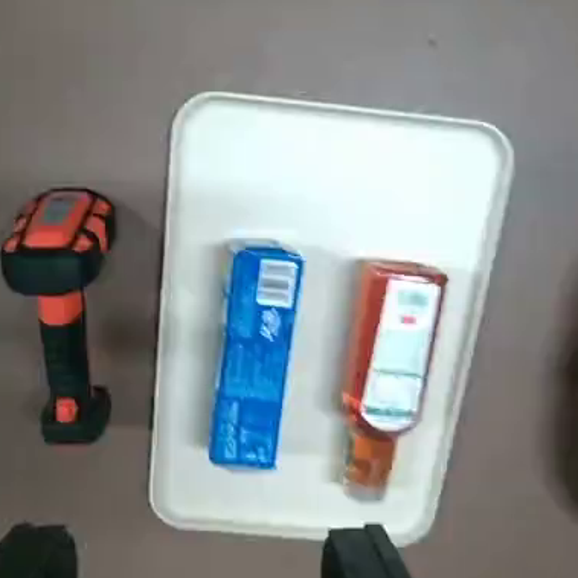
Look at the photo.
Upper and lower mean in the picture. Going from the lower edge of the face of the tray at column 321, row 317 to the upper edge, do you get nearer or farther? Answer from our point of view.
Nearer.
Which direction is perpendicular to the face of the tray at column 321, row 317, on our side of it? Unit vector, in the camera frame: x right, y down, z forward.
(0.07, 0.19, -0.98)
